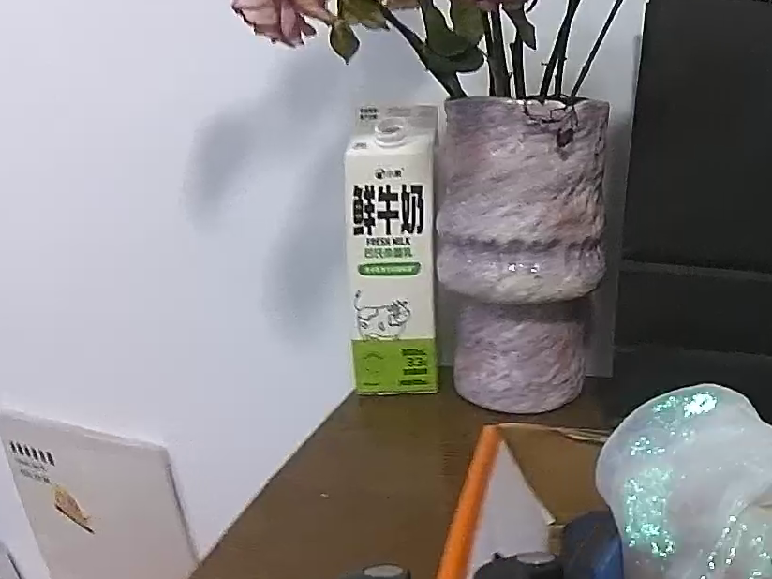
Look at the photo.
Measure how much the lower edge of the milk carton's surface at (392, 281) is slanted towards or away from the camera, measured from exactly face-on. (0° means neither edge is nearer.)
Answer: Away by 14°.
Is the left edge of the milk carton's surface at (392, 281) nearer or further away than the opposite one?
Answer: Further away.
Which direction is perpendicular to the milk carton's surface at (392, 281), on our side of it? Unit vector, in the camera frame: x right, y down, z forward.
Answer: [-0.15, 0.25, -0.96]
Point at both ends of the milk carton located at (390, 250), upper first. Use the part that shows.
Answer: (389, 106) and (401, 394)
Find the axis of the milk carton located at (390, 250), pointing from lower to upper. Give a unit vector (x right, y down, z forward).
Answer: [-0.07, -0.97, -0.23]
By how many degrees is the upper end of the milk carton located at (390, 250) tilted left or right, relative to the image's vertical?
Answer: Left by 2°.
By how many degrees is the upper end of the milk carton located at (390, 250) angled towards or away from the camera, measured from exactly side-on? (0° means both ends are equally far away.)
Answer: Towards by 11°.
